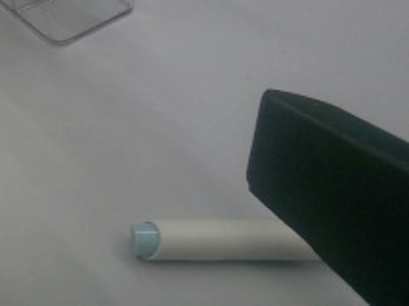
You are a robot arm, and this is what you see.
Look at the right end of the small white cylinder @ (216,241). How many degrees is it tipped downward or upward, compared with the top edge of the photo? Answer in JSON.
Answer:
{"direction": "up", "degrees": 1}
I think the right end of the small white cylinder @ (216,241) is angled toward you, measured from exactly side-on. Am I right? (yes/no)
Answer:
no
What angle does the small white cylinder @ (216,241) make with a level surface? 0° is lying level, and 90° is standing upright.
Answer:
0°
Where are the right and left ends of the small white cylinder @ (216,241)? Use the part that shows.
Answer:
(313,239) and (133,242)
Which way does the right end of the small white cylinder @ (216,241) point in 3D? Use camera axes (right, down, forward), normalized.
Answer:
x=0.94, y=-0.07, z=0.34
